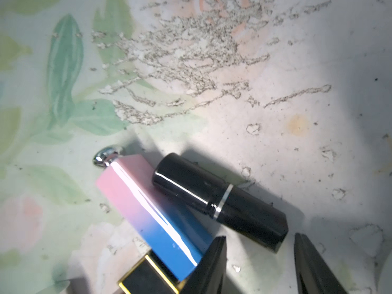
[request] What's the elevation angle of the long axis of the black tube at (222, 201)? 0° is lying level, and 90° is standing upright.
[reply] 0 degrees
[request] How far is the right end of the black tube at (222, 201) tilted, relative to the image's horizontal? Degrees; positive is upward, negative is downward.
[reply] -30
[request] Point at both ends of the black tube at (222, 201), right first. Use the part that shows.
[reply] (285, 237) and (158, 164)
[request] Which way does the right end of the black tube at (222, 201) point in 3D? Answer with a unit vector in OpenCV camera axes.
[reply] x=0.84, y=0.48, z=-0.28
